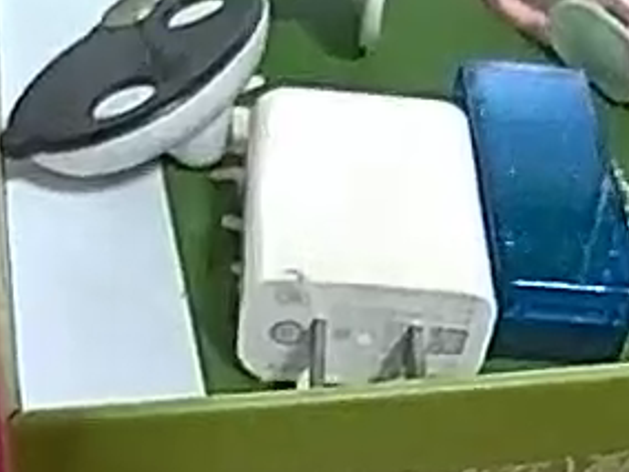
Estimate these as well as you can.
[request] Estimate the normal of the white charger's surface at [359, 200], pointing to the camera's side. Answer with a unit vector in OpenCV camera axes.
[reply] [0.12, -0.71, -0.70]
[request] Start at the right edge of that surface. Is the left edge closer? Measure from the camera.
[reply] yes
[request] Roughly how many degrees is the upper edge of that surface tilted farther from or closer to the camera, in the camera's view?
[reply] farther from the camera by 47 degrees
